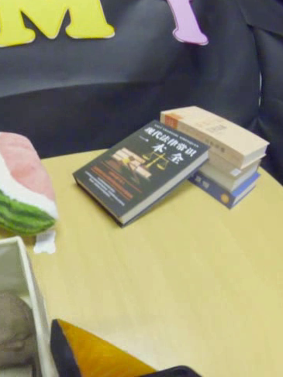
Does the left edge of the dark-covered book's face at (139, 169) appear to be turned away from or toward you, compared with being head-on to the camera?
Away from me
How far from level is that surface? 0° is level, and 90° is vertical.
22 degrees
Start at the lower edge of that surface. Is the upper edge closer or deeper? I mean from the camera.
Deeper
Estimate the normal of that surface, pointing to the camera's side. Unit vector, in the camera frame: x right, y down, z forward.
[-0.12, -0.59, -0.80]
